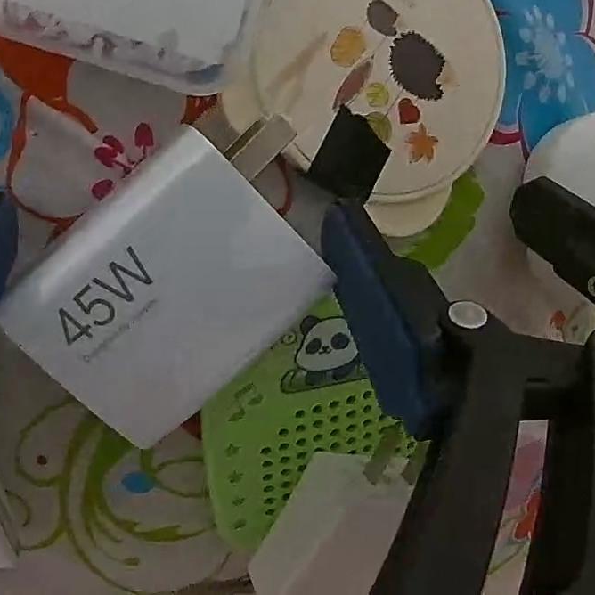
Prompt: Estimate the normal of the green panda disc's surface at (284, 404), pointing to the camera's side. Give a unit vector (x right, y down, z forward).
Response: x=0.32, y=0.30, z=-0.90

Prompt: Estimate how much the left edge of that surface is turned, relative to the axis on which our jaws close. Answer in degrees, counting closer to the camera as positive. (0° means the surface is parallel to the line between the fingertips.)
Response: 4

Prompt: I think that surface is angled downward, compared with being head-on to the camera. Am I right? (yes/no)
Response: yes

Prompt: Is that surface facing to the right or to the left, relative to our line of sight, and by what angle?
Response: to the right by 19°

